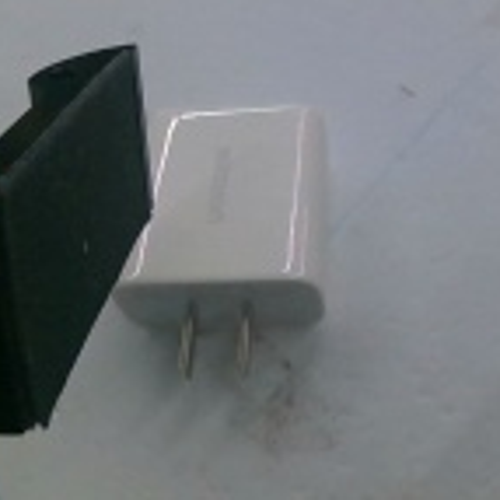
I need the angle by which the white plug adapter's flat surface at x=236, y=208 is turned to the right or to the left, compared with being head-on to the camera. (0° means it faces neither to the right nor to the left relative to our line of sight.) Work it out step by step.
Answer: Normal (right, down, forward): [-0.15, -0.46, -0.87]
Result: 11° to the left.
